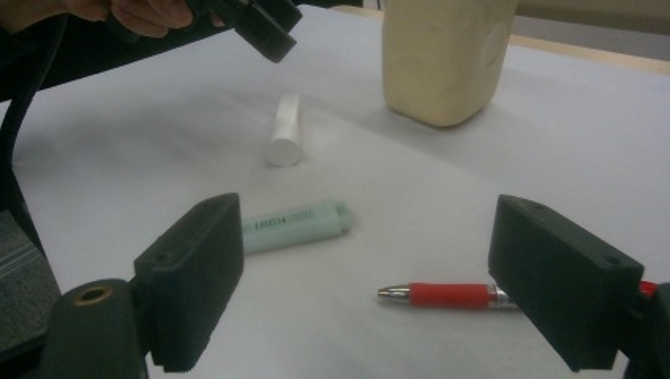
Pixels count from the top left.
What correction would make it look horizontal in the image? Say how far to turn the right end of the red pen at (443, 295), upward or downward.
Turn it up by 2°
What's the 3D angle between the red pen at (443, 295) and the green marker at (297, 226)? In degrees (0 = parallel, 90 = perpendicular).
16°
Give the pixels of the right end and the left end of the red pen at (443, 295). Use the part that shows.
(515, 298) and (378, 293)
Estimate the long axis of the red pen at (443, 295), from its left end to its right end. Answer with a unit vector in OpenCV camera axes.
x=0.99, y=0.00, z=-0.14
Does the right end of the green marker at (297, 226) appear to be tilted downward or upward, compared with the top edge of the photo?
Up
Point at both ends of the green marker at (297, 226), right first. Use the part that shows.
(352, 216) and (241, 236)
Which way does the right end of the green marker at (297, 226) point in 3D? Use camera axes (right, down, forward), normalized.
x=0.98, y=-0.17, z=0.08
